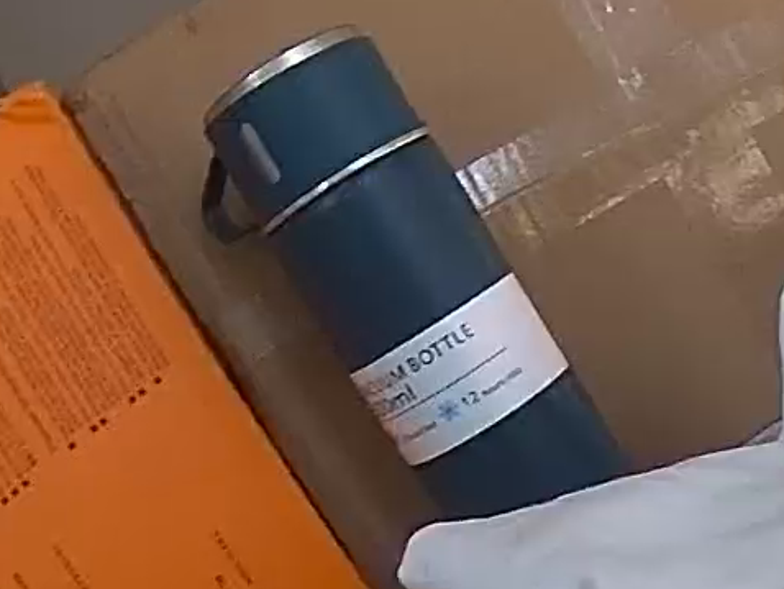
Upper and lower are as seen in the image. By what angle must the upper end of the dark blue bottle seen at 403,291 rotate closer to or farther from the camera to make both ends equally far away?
turn it 1° closer to the camera
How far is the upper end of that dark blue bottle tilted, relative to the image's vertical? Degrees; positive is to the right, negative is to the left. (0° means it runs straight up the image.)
-33
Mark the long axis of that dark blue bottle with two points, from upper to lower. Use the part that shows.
259,65 and 551,519
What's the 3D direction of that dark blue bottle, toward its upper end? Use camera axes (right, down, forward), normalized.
x=-0.55, y=-0.84, z=0.02
